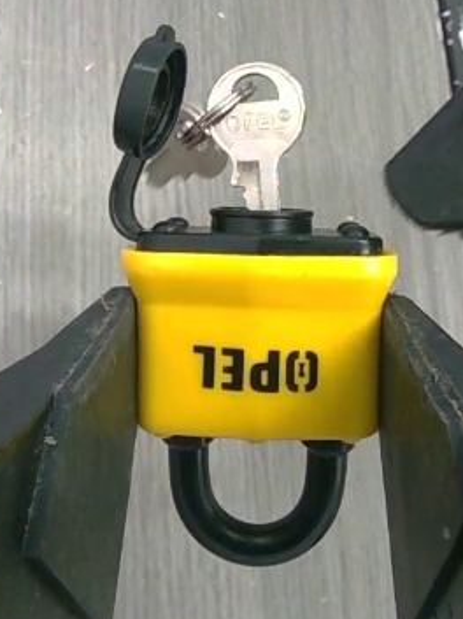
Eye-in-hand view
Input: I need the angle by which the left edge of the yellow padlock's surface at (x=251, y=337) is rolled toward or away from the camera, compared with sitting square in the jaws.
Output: Away from the camera by 3°.
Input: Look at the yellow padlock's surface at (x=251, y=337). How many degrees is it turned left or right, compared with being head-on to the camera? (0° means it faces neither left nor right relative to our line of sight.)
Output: Left by 4°.
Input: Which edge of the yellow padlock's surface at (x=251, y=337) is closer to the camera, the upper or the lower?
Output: The upper edge.
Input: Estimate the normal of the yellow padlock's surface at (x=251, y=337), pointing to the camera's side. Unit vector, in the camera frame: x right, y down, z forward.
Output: (-0.09, 0.26, -0.96)
